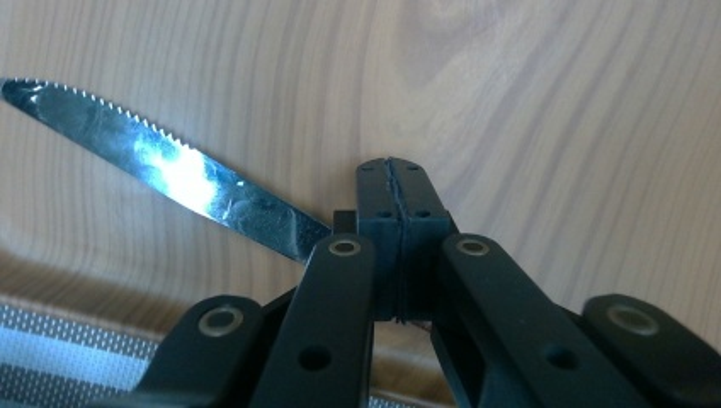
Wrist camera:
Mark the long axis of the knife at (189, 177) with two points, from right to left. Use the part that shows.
(318, 250) and (5, 75)
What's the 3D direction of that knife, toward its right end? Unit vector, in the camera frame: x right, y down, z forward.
x=0.86, y=0.50, z=0.12
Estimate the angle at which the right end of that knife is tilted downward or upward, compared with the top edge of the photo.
down by 29°
